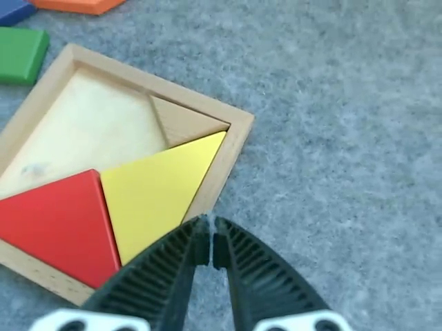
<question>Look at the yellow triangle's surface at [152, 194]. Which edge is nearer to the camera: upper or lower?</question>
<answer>Lower.</answer>
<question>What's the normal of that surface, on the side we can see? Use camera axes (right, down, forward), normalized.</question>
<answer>(-0.02, -0.32, -0.95)</answer>
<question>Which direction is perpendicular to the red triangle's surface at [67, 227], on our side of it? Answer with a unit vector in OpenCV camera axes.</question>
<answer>(-0.04, -0.31, -0.95)</answer>
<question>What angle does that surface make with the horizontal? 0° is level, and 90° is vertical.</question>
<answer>2°.</answer>
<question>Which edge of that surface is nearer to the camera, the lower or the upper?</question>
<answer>Lower.</answer>
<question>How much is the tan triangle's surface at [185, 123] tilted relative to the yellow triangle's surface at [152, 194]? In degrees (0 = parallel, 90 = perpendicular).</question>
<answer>1°.</answer>
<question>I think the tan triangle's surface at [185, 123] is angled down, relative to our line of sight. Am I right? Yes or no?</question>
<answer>No.</answer>
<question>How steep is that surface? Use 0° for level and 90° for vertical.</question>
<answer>0°.</answer>
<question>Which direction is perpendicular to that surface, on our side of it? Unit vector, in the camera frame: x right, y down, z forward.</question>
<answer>(-0.03, -0.34, -0.94)</answer>
